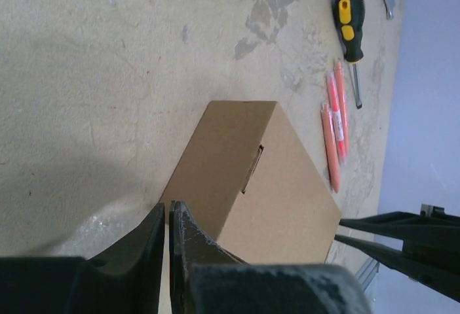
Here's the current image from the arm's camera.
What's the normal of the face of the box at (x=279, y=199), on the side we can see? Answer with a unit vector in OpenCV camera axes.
x=0.79, y=0.12, z=-0.60
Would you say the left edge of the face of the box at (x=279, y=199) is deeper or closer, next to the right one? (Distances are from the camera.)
Closer.
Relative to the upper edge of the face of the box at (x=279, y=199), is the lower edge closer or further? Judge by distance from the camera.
Further.
